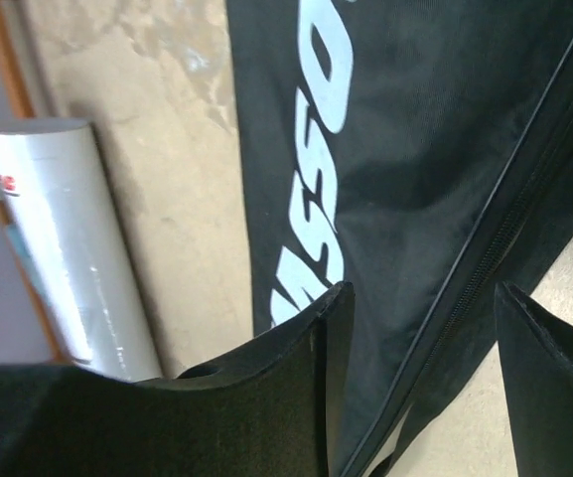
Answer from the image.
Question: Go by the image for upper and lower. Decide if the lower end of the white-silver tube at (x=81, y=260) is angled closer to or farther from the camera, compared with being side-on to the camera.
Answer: farther

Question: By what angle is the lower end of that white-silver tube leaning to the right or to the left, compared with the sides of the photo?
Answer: 21 deg right

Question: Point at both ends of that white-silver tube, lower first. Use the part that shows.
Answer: (x=129, y=388) and (x=28, y=119)

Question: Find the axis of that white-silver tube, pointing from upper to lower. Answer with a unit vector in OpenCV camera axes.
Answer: [0.11, 0.90, 0.42]

